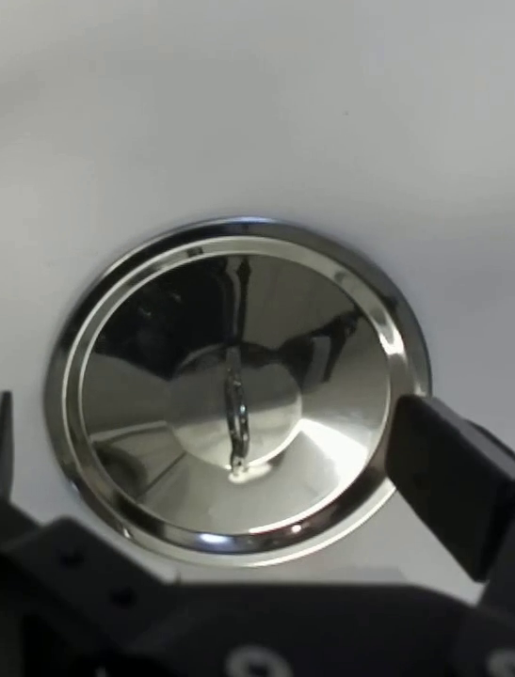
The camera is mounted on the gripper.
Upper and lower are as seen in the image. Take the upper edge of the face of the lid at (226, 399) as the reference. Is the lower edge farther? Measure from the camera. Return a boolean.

True

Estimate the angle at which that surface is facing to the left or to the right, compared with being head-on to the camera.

To the right by 6 deg

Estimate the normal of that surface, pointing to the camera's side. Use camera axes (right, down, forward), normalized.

(0.14, 0.27, -0.95)

